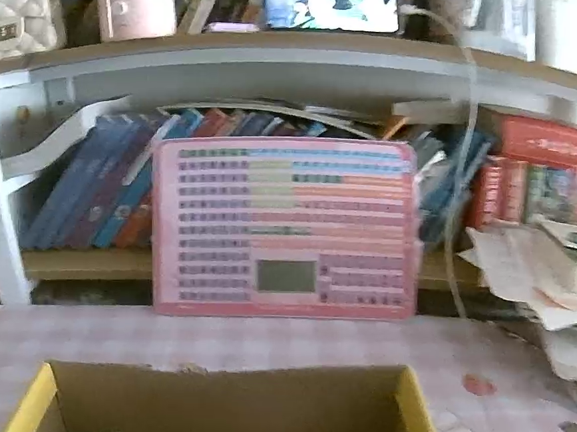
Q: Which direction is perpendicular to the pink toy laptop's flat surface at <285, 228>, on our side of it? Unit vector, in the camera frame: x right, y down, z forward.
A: x=0.03, y=-0.12, z=-0.99
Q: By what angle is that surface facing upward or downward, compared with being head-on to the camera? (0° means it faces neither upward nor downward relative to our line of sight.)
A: 5 degrees up
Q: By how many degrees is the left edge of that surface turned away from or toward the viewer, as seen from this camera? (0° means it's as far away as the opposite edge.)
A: 1 degree toward
